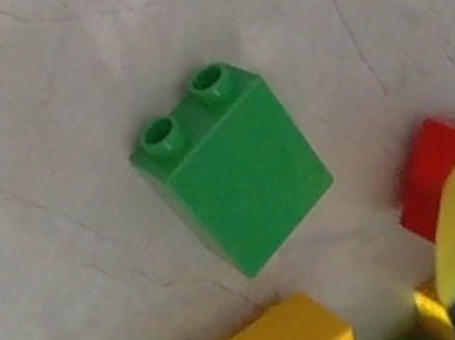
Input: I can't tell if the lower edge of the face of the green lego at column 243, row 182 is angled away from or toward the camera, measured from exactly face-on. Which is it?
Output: Away
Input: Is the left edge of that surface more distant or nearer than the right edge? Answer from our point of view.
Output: Nearer
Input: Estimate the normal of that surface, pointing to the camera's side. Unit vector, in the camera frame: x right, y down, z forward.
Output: x=0.59, y=0.31, z=-0.74
